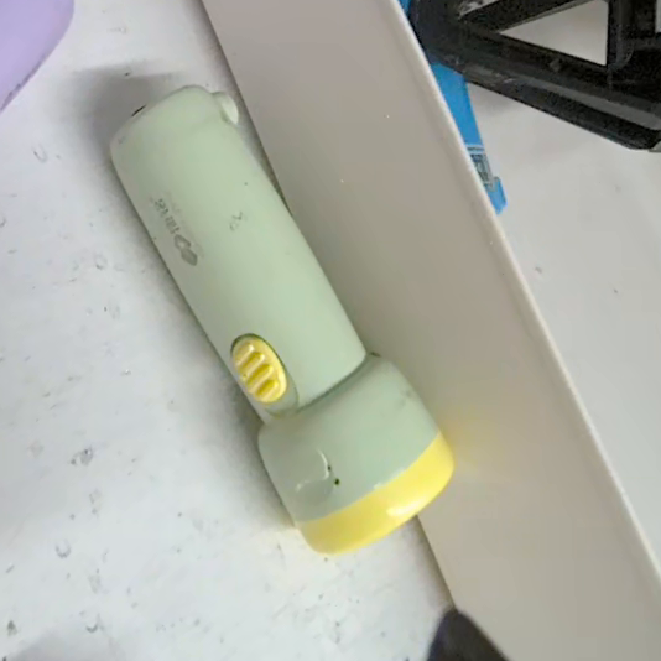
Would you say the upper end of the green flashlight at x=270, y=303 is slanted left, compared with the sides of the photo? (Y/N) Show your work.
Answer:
Ends: upper x=155, y=101; lower x=398, y=527
Result: Y
